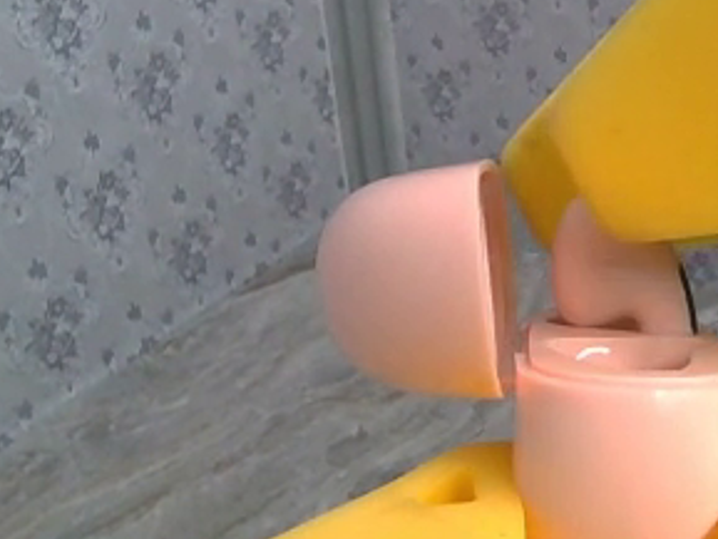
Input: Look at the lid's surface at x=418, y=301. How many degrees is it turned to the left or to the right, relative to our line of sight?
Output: 32° to the left
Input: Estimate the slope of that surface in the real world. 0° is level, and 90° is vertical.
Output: 75°
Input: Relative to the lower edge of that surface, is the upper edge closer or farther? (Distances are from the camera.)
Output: closer
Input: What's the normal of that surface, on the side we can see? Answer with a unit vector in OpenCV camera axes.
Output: [-0.56, 0.23, -0.80]
